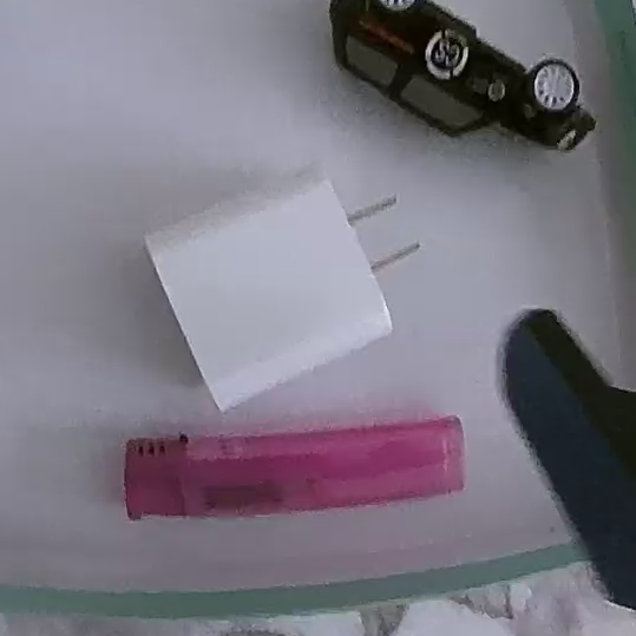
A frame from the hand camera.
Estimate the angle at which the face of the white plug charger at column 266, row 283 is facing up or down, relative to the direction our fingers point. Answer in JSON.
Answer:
{"direction": "up", "degrees": 32}
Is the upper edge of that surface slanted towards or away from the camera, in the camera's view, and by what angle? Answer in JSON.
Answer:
{"direction": "away", "degrees": 3}
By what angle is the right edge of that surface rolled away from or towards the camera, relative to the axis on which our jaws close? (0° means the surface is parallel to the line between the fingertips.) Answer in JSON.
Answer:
{"direction": "away", "degrees": 1}
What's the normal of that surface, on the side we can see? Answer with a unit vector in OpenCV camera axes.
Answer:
x=0.15, y=-0.01, z=-0.99
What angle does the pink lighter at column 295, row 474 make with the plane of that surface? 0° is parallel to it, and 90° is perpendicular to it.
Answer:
4 deg
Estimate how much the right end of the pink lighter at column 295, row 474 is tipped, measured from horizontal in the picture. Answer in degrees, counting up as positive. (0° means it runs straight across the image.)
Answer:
5
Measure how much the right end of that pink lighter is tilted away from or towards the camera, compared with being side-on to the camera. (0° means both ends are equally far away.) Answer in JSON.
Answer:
{"direction": "away", "degrees": 2}
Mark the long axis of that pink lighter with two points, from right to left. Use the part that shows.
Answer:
column 465, row 451 and column 123, row 483
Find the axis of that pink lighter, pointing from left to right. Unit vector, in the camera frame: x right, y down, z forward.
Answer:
x=0.99, y=-0.10, z=0.08
